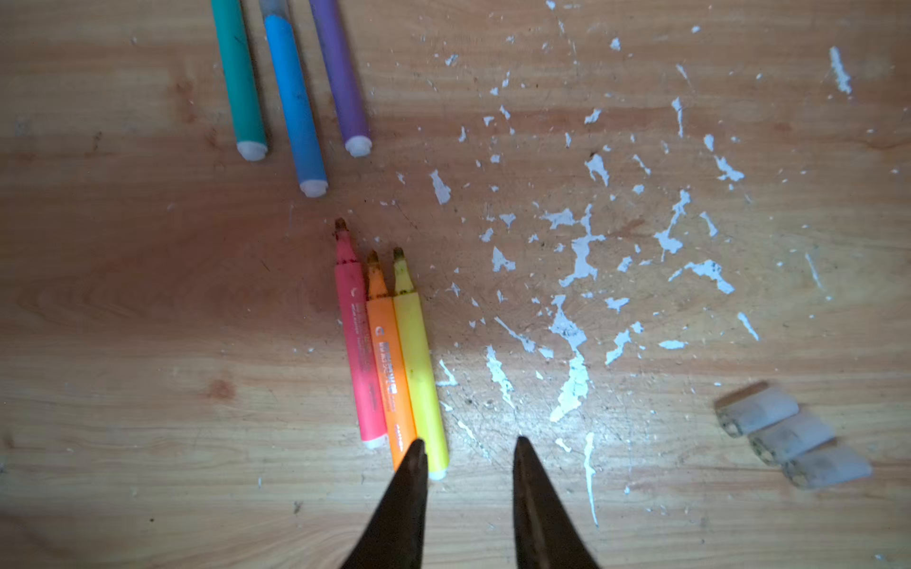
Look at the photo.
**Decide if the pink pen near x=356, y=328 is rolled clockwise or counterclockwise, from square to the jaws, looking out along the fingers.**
CCW

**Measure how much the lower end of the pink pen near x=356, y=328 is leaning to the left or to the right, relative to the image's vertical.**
8° right

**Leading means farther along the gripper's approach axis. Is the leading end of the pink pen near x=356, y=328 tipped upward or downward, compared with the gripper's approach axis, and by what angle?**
60° up

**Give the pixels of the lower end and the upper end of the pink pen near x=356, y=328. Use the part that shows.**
x=374, y=445 and x=340, y=217

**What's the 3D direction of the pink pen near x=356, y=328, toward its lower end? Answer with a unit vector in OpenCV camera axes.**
(0.17, 0.98, -0.03)

